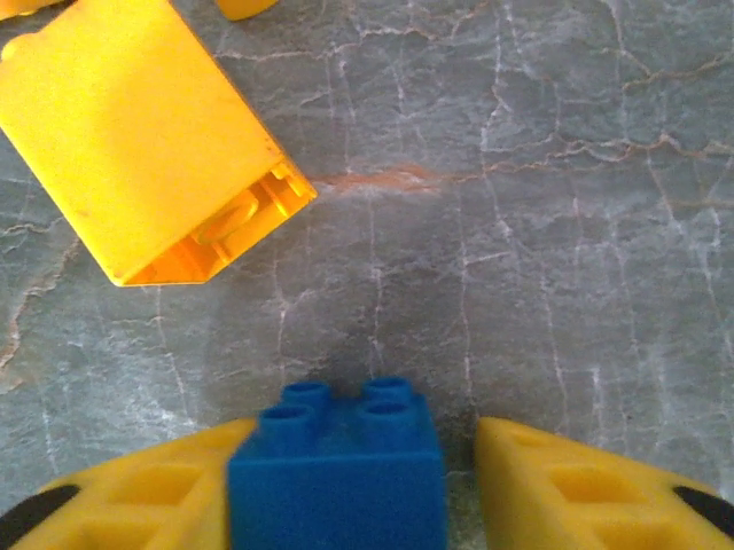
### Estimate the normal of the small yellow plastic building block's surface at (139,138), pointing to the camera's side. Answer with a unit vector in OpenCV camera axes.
(-0.04, 0.00, -1.00)

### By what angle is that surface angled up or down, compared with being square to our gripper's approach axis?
26° up.

